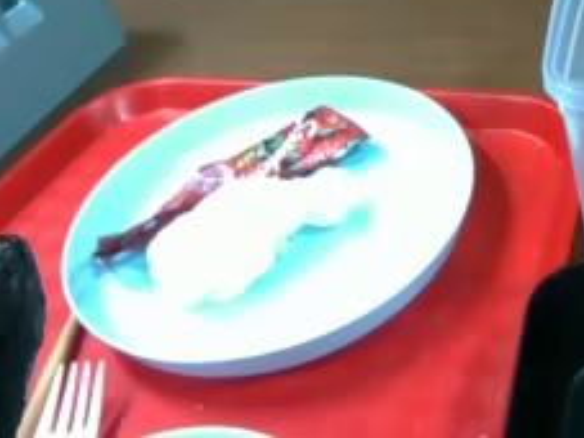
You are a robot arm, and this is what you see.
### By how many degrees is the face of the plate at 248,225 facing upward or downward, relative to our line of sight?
Upward by 47 degrees

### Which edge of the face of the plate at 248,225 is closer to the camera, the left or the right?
The right edge

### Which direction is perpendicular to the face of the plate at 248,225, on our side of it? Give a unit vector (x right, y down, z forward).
(-0.23, -0.71, -0.67)

